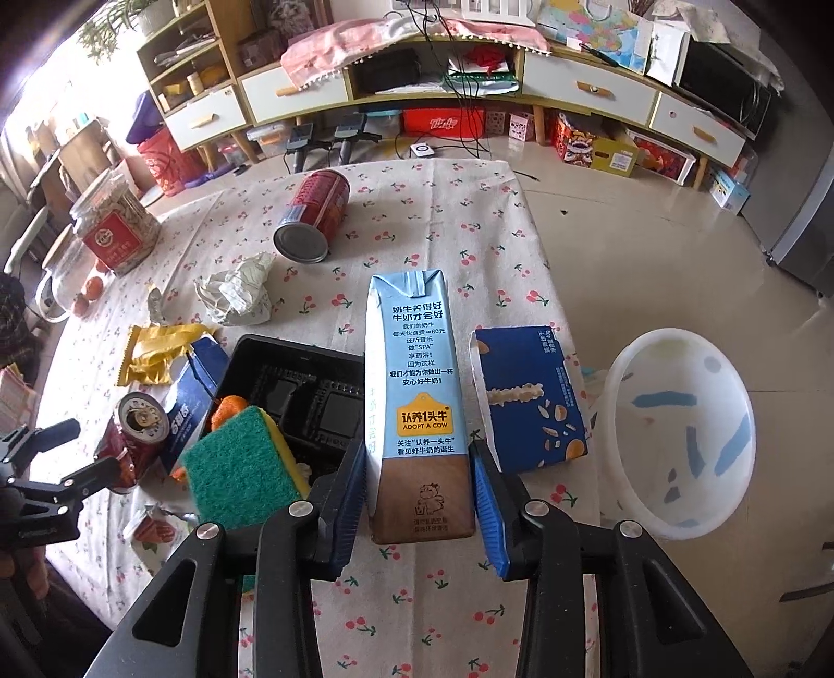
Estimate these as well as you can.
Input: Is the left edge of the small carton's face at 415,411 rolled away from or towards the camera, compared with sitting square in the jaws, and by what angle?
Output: away from the camera by 6°
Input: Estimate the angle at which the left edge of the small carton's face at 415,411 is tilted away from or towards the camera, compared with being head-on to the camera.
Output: away from the camera by 7°
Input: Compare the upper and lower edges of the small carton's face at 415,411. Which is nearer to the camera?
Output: the lower edge
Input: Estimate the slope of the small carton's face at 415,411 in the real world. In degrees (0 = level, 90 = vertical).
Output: 3°
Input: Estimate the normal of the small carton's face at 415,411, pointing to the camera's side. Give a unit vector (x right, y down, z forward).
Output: (-0.11, -0.47, -0.87)
